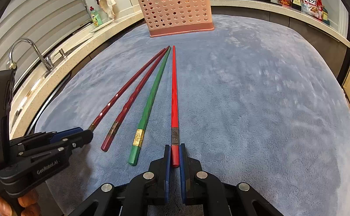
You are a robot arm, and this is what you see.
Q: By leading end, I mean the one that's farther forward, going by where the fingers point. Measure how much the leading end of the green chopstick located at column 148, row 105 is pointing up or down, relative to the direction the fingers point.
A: 39 degrees up.
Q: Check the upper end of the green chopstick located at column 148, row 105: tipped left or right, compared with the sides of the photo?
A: Right.
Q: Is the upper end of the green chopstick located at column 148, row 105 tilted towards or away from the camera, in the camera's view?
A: Away.
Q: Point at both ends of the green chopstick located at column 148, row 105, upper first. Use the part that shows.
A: column 170, row 47 and column 131, row 165
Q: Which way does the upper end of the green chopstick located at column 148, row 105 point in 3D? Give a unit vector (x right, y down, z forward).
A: [0.13, -0.76, 0.63]
